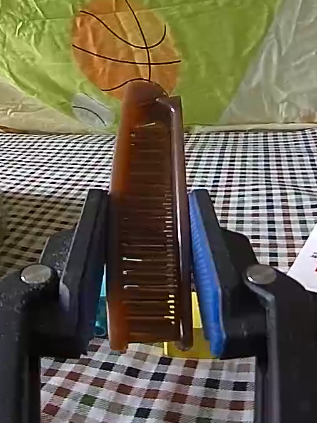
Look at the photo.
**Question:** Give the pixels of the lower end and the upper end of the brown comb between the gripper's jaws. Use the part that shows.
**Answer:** (146,351) and (152,80)

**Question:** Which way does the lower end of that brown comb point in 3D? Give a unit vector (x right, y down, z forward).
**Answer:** [-0.01, 0.91, -0.41]

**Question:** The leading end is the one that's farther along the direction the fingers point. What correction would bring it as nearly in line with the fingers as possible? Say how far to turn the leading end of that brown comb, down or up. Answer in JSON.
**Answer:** {"turn": "down", "degrees": 34}

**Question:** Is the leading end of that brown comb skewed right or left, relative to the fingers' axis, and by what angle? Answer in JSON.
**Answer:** {"direction": "right", "degrees": 2}

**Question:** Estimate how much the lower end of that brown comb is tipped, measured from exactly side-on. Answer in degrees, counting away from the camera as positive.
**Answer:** -27

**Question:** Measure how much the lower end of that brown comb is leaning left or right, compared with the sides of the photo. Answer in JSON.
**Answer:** {"direction": "left", "degrees": 1}

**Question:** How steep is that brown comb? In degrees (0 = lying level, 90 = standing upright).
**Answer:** 37 degrees

